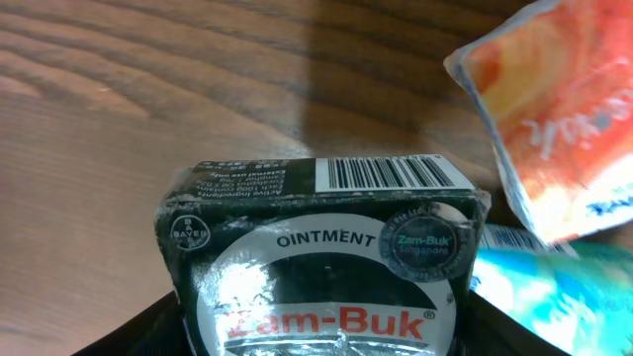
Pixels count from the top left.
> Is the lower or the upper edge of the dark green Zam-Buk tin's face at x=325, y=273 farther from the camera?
Lower.
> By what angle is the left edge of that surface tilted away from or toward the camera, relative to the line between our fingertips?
Away by 2°.
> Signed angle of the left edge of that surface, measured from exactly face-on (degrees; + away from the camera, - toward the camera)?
1
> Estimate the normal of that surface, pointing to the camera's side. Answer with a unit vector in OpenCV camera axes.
[-0.03, 0.30, -0.95]
